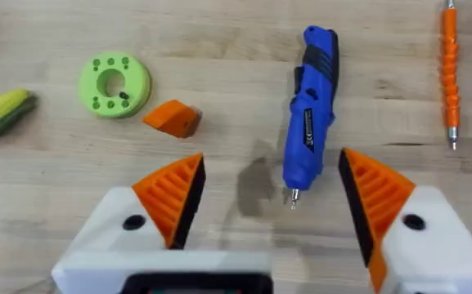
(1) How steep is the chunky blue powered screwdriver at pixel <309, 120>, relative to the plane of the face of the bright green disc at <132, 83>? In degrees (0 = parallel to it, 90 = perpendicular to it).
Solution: 3°
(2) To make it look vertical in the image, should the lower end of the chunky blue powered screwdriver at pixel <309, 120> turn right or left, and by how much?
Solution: turn it 10° right
